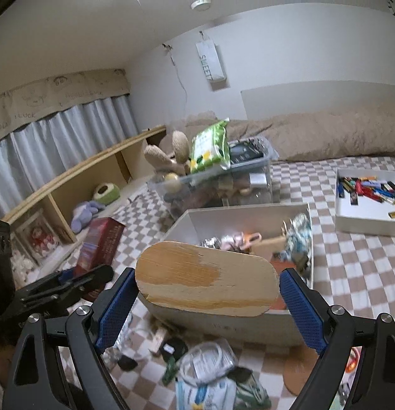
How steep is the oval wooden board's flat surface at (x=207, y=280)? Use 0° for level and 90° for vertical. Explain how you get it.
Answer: Normal (right, down, forward): (0.08, -0.29, -0.95)
Up: (-0.30, -0.85, -0.43)
Result: 51 degrees
